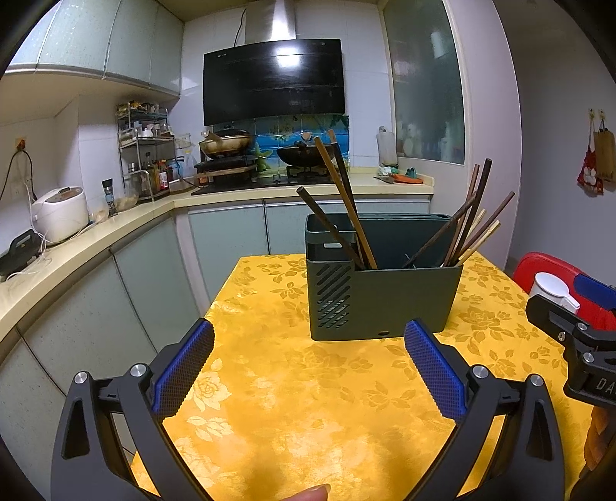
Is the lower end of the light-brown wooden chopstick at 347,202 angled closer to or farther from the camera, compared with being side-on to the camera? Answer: Farther from the camera
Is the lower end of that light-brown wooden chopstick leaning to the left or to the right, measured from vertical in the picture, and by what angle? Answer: 24 degrees to the right
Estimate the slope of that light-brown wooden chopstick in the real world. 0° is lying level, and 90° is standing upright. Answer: 67 degrees
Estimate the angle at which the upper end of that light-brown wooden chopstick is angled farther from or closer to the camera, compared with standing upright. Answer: 6 degrees closer to the camera
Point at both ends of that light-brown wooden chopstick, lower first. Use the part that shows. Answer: 375,269 and 315,137
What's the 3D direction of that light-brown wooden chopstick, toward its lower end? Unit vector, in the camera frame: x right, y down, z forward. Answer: (0.44, 0.81, 0.38)
